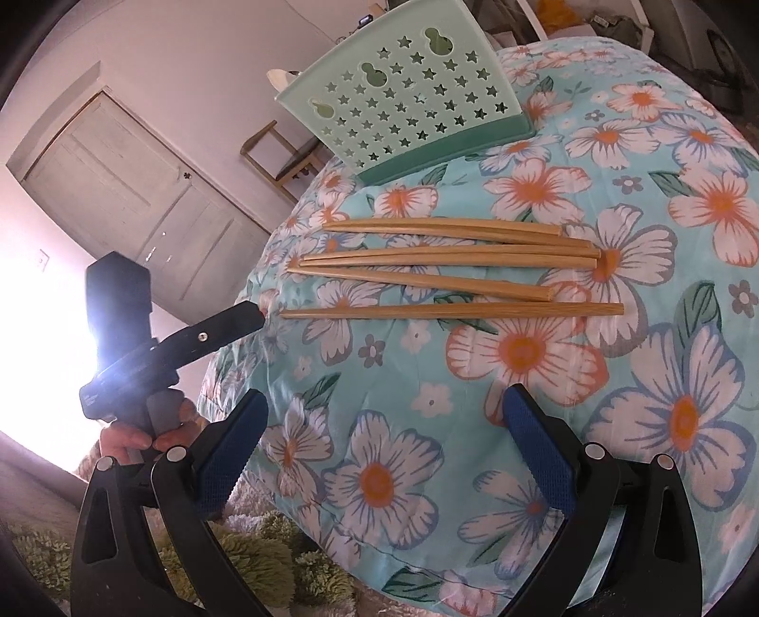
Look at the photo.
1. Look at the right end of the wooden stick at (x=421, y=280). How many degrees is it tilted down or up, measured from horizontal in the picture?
6° down
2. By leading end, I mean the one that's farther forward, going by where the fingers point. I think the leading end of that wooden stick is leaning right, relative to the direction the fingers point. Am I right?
no
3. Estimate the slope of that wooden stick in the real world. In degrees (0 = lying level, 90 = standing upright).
1°
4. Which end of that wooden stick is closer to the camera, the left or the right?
right
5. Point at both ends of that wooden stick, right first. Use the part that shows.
(x=553, y=296) and (x=288, y=269)
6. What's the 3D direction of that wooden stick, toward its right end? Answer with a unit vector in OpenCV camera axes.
(0.68, 0.14, -0.72)
